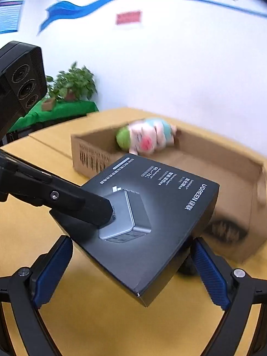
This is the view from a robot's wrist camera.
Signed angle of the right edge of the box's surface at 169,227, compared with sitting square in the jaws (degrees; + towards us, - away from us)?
6

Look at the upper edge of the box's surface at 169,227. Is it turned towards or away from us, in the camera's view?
away

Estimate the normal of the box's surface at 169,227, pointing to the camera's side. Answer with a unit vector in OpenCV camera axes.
(-0.10, -0.73, -0.67)

